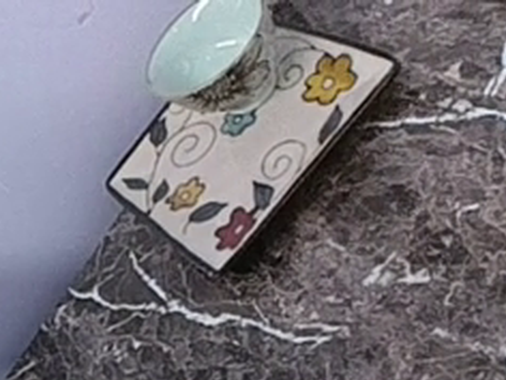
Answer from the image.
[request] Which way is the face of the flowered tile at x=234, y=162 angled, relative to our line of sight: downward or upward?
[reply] up
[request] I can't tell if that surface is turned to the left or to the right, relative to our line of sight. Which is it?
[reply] left
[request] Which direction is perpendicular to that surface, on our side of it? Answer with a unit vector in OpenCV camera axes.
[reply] (-0.54, -0.60, -0.59)
